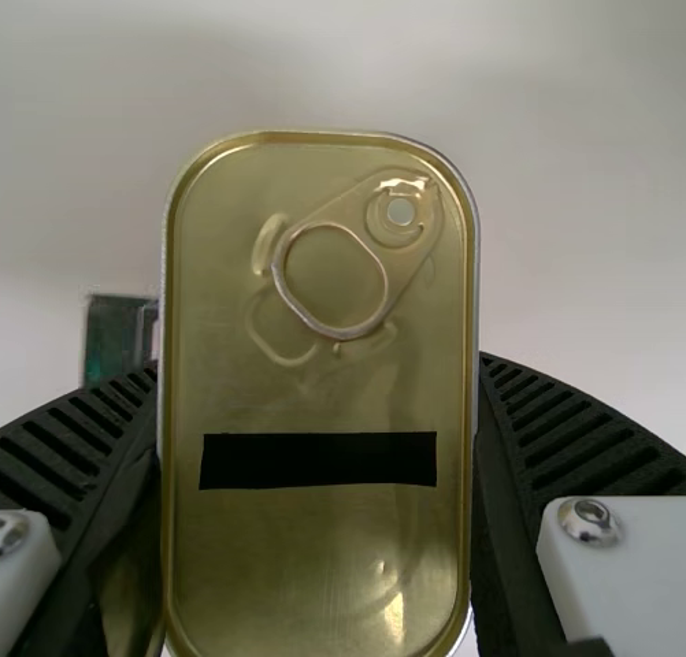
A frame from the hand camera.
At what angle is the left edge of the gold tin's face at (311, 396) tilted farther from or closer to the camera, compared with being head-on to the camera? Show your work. Normal (right, down, forward): x=0.05, y=0.00, z=-1.00
Result: 0 deg
